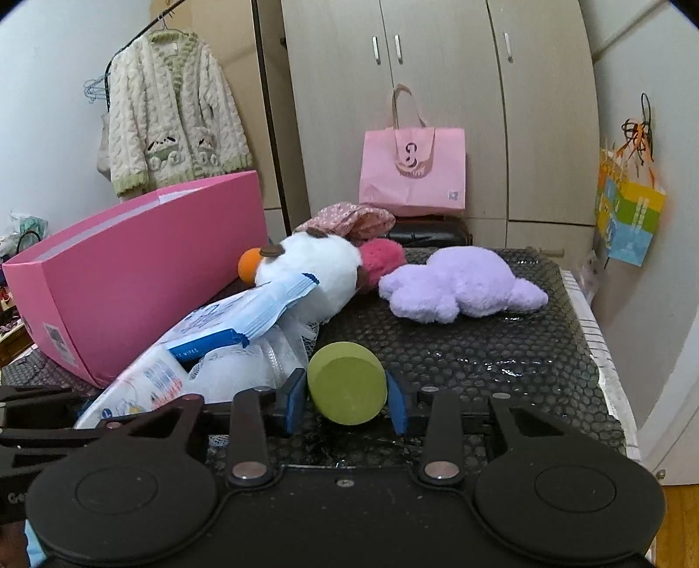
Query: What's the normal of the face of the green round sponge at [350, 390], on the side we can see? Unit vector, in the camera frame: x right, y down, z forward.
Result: [0.01, -0.01, -1.00]
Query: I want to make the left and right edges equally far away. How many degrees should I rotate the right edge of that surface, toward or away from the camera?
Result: turn it toward the camera by 1°
